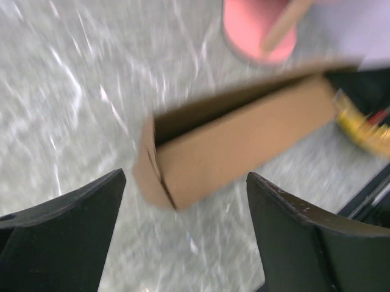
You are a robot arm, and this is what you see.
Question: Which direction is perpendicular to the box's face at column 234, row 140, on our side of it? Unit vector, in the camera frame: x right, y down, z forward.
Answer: x=0.27, y=-0.25, z=-0.93

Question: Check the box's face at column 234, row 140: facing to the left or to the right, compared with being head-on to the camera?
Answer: Right.

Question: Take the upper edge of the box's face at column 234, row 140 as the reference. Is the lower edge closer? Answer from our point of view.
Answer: Yes.

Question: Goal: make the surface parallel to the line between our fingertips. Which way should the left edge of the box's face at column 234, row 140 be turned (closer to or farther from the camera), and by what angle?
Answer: Turn it 16° farther from the camera.

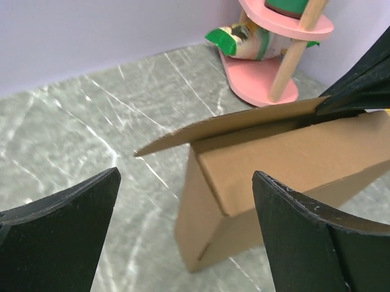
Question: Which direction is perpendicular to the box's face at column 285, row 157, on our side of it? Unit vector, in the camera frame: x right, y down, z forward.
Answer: x=0.17, y=-0.57, z=-0.80

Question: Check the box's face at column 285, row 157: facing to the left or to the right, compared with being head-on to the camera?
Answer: Right.

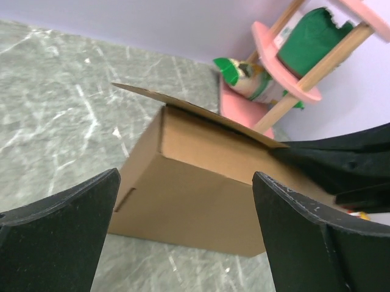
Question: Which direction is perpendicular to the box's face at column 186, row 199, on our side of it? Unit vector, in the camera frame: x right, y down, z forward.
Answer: x=0.01, y=0.74, z=-0.67

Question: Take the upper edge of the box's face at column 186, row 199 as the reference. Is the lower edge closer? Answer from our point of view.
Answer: No.

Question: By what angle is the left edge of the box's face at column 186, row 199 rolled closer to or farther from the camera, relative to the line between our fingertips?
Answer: 1° closer.

